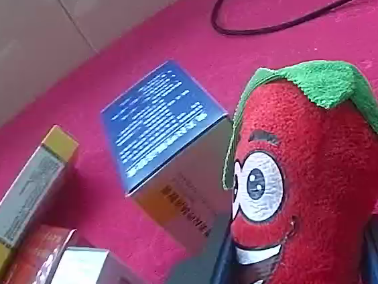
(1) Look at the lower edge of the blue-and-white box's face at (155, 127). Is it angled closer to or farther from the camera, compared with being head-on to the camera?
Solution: closer
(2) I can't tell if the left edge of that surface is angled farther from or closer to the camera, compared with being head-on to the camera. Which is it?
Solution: farther
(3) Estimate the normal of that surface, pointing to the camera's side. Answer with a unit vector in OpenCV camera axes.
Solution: [-0.53, -0.65, -0.55]
